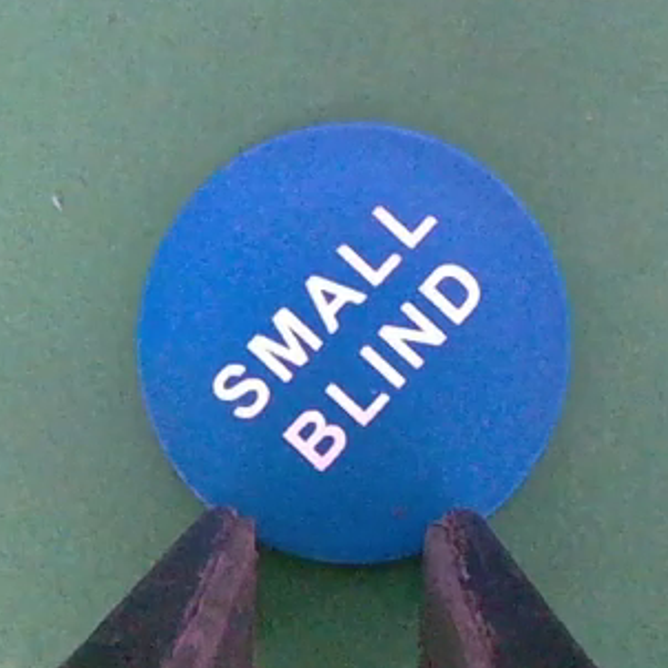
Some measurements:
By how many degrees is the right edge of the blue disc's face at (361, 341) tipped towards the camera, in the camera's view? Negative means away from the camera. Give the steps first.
Normal (right, down, forward): [0.03, 0.03, -1.00]
Result: -3
